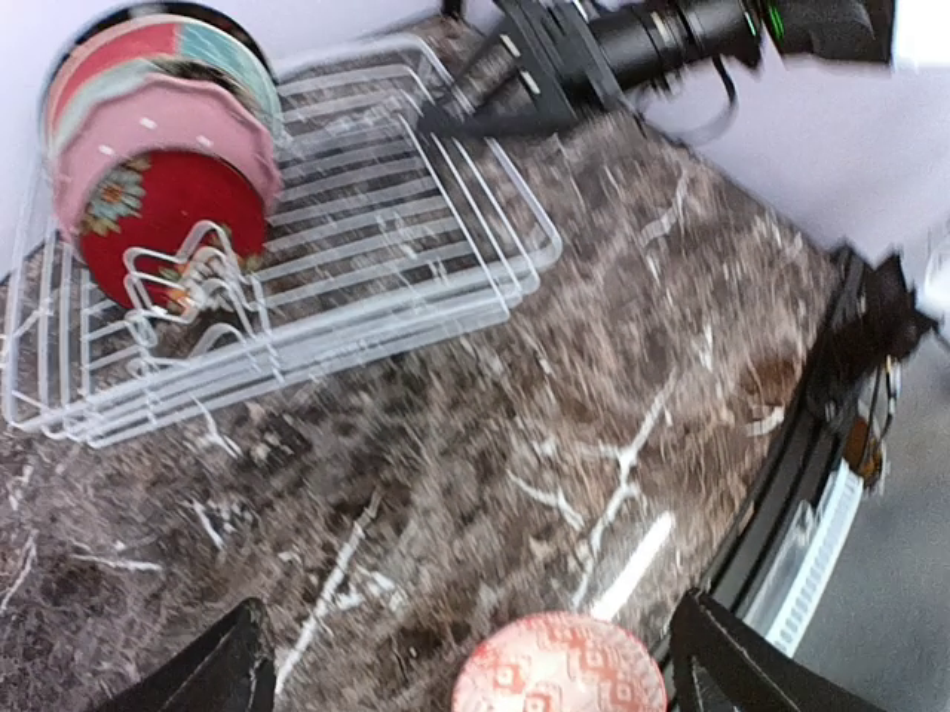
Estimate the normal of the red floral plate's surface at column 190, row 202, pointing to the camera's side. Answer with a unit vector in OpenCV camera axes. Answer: (0.32, 0.67, -0.67)
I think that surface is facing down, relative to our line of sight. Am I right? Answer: yes
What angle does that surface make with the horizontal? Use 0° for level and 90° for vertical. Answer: 70°
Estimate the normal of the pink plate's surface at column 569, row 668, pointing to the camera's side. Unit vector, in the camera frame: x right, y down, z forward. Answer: (-0.11, -0.50, -0.86)
